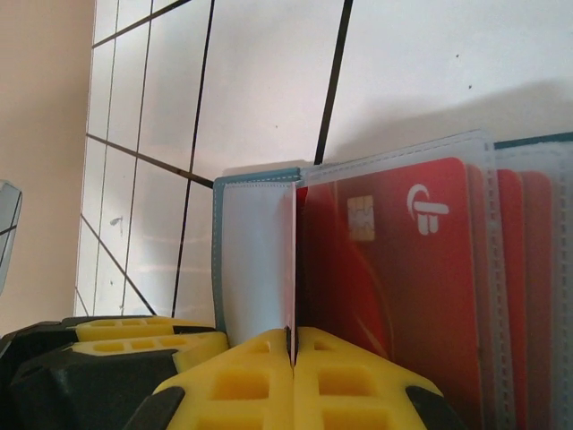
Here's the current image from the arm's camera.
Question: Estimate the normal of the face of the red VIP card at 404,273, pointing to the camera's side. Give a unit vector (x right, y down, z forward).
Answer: x=-0.76, y=-0.01, z=-0.65

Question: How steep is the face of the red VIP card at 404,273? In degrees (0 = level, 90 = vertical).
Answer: 1 degree

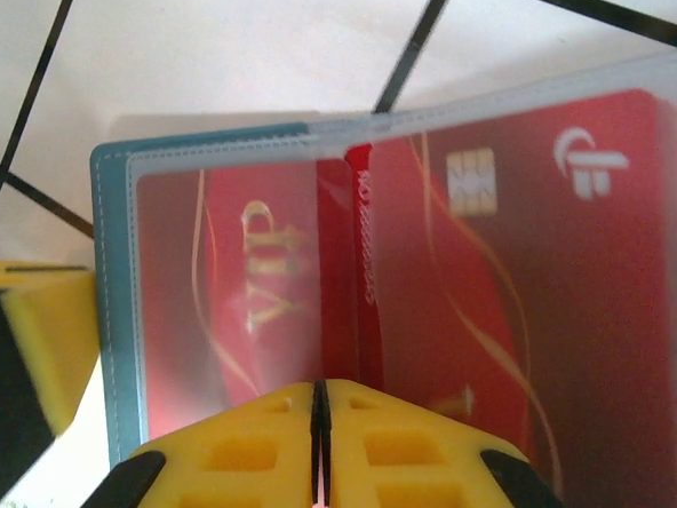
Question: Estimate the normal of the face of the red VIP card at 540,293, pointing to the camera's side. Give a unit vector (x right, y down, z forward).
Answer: x=-0.32, y=0.05, z=-0.94

